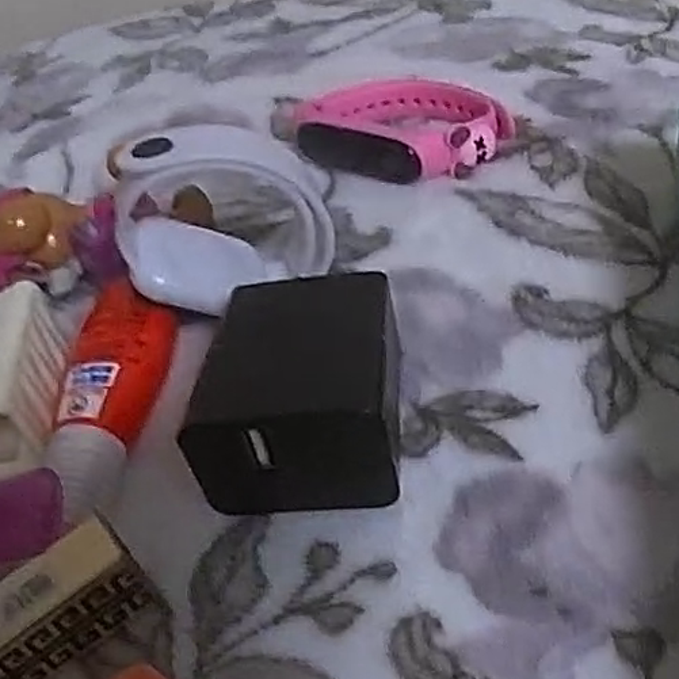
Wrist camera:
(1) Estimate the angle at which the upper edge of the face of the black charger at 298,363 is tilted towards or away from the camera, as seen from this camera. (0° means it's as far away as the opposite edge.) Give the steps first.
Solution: Normal (right, down, forward): x=-0.16, y=-0.76, z=-0.63
Result: 49 degrees away
